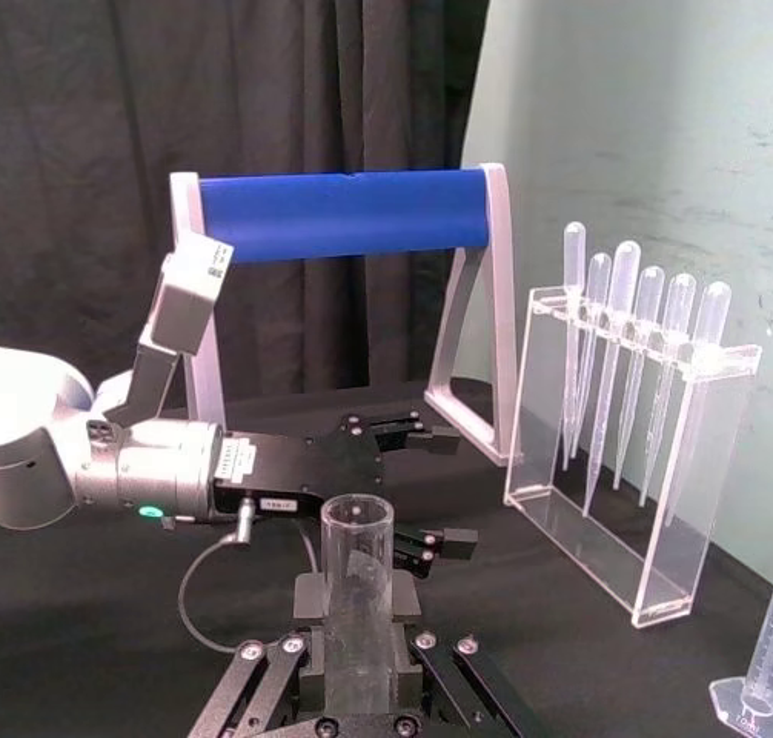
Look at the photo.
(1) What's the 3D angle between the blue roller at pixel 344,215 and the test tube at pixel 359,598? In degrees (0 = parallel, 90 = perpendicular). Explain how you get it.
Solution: Ends: right 489,208; left 203,223
Axis, left to right (right, down, forward): [0.92, -0.12, 0.38]
Other ends: upper 356,494; lower 361,714
Other axis, lower to upper: [-0.03, -1.00, -0.01]
Result: 85 deg
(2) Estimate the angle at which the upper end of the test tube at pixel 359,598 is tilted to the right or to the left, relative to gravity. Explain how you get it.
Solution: Ends: upper 356,494; lower 361,714
Axis, lower to upper (right, down, forward): [-0.03, -1.00, -0.01]
Up: [0.02, -0.93, -0.37]
Result: left by 2 deg
